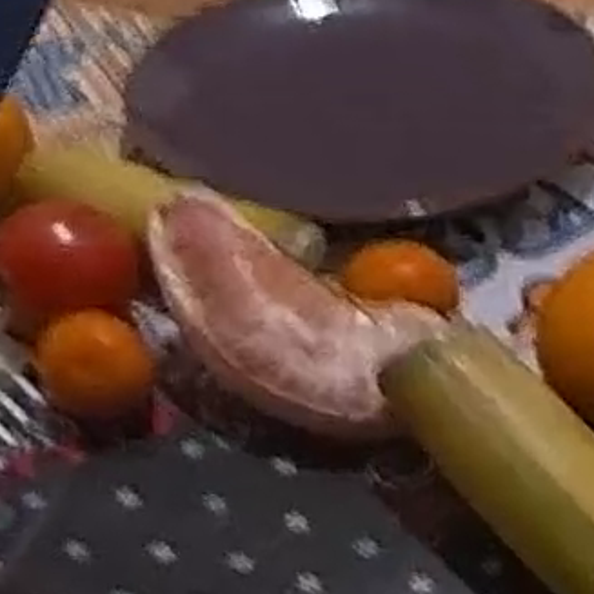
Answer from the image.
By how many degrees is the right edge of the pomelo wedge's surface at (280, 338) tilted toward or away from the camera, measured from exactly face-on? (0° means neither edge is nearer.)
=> 2° toward the camera
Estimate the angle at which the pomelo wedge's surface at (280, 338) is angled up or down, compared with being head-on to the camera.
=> 22° up
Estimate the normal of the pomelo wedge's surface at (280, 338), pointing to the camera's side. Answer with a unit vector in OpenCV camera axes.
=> (-0.02, -0.40, -0.91)
